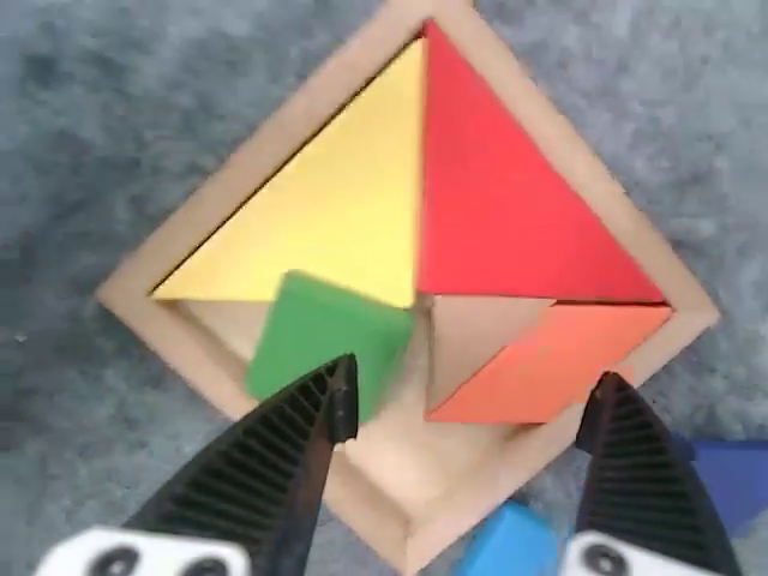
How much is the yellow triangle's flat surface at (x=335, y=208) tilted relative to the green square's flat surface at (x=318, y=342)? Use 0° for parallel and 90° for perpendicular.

10 degrees

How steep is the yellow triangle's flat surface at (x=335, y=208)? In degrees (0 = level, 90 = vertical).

2 degrees

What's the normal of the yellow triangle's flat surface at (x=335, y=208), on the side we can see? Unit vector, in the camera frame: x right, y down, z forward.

[0.03, 0.18, -0.98]

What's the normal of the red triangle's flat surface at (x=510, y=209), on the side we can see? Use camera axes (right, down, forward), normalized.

[0.05, 0.21, -0.98]

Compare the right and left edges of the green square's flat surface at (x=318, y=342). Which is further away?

Left

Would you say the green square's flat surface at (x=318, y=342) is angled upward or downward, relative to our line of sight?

Down

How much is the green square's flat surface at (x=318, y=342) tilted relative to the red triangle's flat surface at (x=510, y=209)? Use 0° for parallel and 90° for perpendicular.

11 degrees

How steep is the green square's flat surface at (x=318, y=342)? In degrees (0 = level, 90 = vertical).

11 degrees

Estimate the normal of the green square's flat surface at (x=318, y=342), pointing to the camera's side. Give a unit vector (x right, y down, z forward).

[-0.14, 0.21, -0.97]

